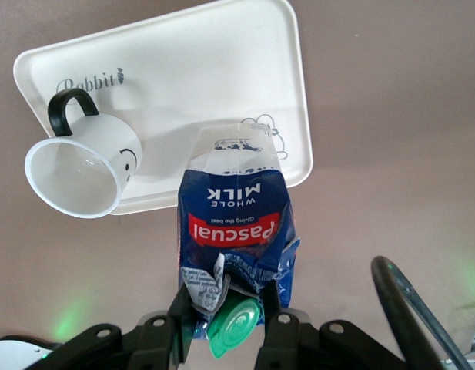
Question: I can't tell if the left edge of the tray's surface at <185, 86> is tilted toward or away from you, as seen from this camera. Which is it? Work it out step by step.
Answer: Normal (right, down, forward): [-0.07, 0.55, -0.83]
Result: Away from me.

